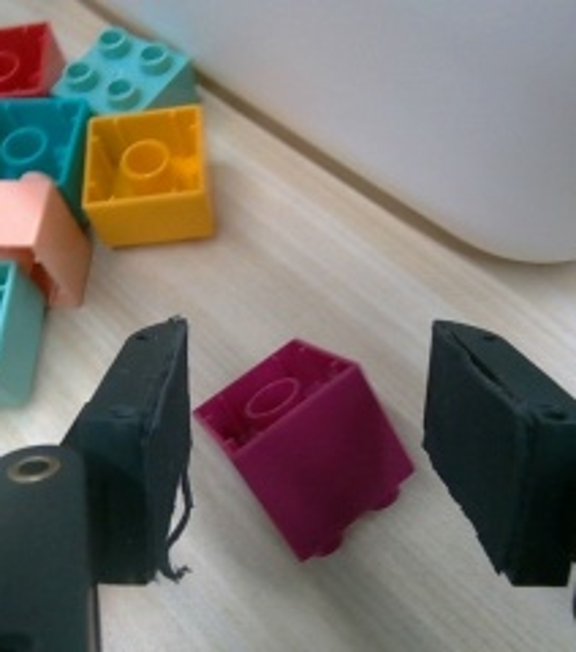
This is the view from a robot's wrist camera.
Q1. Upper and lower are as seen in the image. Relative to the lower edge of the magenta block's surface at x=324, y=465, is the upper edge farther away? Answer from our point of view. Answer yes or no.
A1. no

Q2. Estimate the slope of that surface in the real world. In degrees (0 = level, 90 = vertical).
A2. 44 degrees

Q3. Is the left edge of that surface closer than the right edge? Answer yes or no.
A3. yes

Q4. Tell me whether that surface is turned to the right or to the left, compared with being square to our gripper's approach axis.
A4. to the right

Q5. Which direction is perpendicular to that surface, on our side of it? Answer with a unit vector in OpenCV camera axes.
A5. [0.36, 0.20, -0.91]

